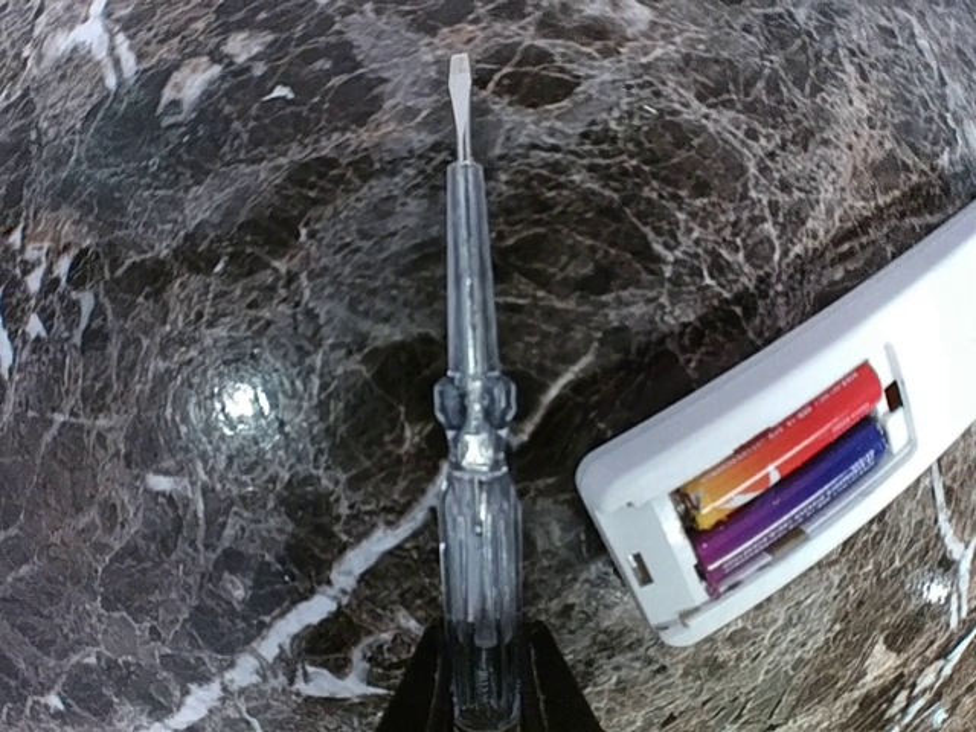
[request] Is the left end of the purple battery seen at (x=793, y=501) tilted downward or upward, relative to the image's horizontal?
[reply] Downward.
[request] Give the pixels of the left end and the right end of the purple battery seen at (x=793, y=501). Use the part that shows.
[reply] (x=699, y=565) and (x=882, y=430)
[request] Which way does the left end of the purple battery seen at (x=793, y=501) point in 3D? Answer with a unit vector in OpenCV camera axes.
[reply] x=-0.87, y=0.49, z=0.01
